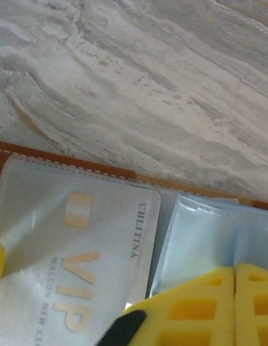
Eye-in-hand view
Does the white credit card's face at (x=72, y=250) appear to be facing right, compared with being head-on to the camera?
No.
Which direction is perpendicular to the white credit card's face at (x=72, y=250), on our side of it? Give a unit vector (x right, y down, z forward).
[-0.31, -0.08, -0.95]
